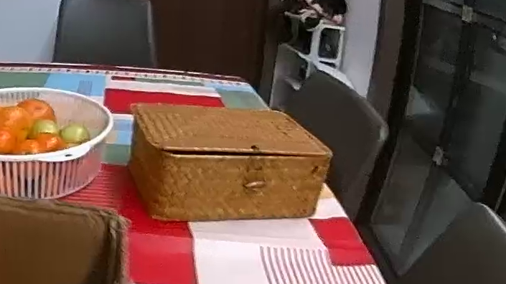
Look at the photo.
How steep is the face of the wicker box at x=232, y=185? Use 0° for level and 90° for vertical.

88°

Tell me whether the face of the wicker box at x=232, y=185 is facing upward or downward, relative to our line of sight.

Down

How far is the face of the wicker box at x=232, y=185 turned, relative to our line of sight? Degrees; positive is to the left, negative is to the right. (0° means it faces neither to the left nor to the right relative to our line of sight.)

-25

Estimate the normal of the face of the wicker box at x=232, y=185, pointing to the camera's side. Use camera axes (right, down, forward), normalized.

(0.43, 0.38, -0.82)

